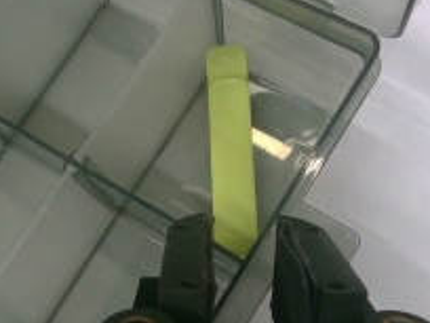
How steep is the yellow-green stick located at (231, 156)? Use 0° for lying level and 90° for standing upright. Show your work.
Ends: upper (227, 45); lower (235, 259)
Axis, lower to upper (right, down, forward): x=-0.03, y=-0.94, z=0.34
Up: x=-0.08, y=-0.36, z=-0.93
Result: 1°.
